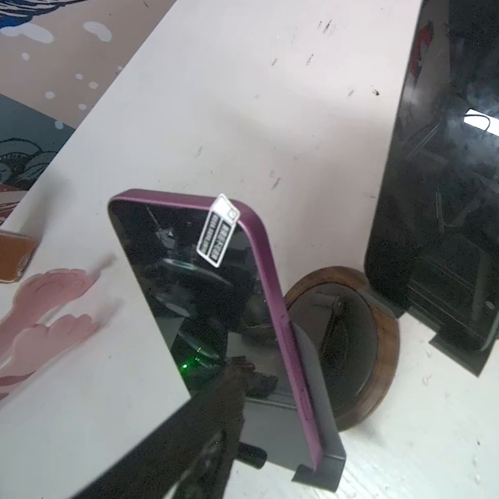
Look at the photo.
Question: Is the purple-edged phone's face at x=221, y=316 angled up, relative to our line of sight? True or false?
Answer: false

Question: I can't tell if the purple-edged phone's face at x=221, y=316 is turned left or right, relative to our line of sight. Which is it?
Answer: left

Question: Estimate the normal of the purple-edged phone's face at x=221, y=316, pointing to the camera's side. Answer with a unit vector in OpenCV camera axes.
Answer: x=-0.60, y=0.55, z=-0.59

